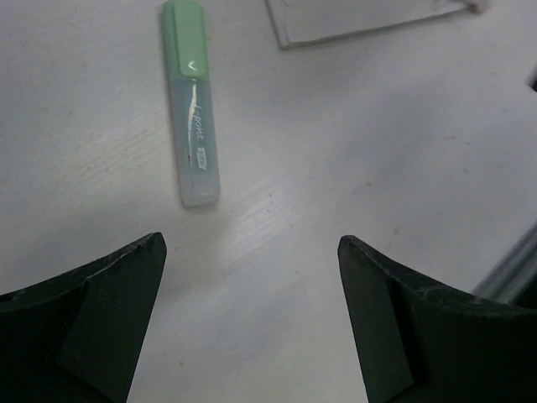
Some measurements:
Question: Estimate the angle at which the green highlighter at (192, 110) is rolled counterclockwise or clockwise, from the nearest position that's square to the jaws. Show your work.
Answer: Ends: upper (178, 0); lower (203, 205)
Axis, lower to upper (right, down, forward): (-0.10, -0.99, -0.13)
Fingers: (0.00, -0.77, 0.64)
Result: CCW by 8°

